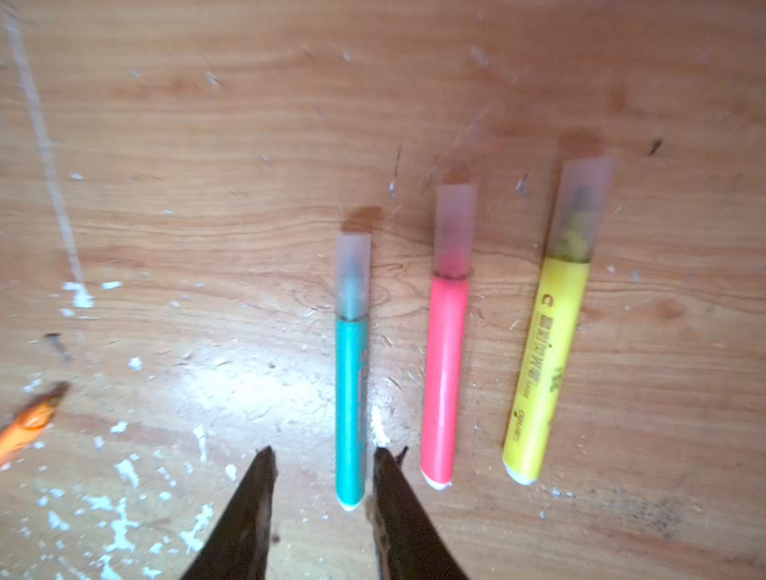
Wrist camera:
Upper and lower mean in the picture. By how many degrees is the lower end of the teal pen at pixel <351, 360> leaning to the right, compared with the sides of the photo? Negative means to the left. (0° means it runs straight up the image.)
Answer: -1
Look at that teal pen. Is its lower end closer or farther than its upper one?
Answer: farther
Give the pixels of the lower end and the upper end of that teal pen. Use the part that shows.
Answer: <349, 511> and <353, 232>
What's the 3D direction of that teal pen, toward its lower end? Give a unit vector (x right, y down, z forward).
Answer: (-0.04, 0.96, 0.26)
